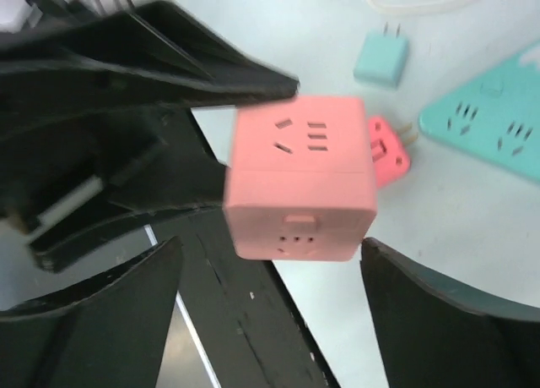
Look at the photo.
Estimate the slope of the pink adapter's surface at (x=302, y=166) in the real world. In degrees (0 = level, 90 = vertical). 33°.
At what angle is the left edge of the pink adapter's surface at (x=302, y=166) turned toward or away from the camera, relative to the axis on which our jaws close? Toward by 1°.
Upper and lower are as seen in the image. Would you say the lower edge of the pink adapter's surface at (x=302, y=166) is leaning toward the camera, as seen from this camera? Yes.
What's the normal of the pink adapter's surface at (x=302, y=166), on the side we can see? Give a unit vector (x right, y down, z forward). (0.00, -0.52, -0.86)
